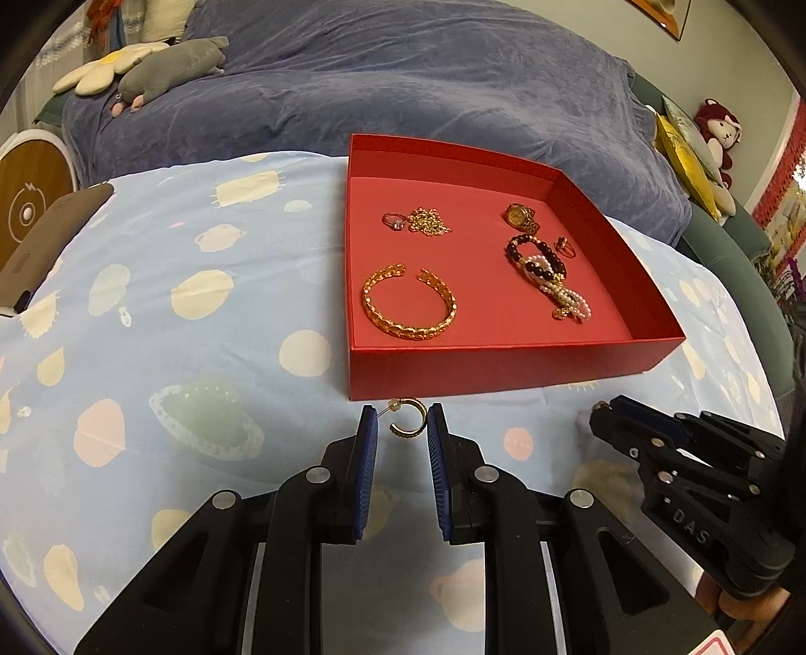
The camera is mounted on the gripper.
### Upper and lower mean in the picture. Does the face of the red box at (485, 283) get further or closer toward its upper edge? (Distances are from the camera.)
Further.

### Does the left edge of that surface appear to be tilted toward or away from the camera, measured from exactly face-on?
Toward.

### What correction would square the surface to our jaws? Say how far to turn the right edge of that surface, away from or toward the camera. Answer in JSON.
{"turn": "toward", "degrees": 8}

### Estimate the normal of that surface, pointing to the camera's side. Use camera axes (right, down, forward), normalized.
(0.15, -0.58, -0.80)

